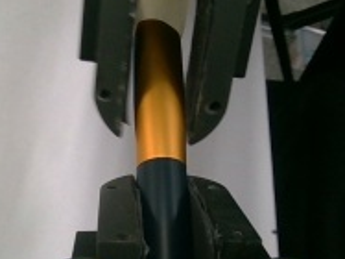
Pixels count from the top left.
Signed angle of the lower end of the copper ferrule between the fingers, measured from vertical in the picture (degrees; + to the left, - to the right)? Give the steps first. Ends: lower (x=161, y=163); upper (x=156, y=19)
Result: -2
